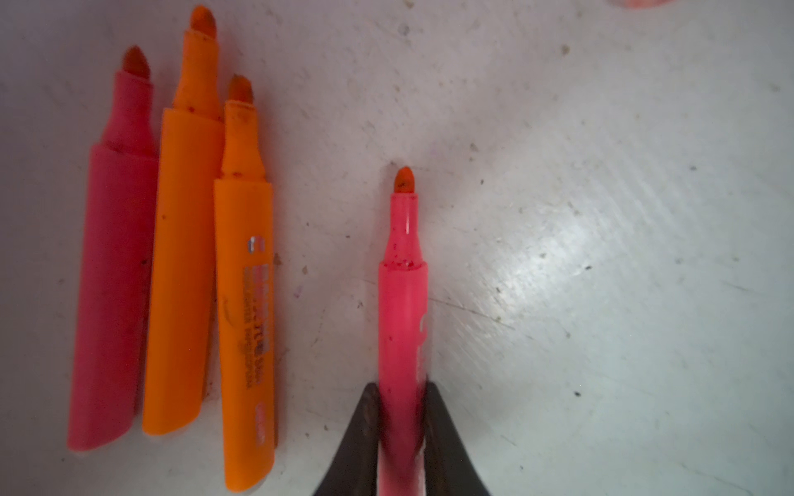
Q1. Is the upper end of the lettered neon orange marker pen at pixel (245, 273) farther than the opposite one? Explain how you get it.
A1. Ends: upper (242, 76); lower (249, 488)
Axis, lower to upper (right, down, forward): x=0.06, y=-0.98, z=-0.16
Result: No.

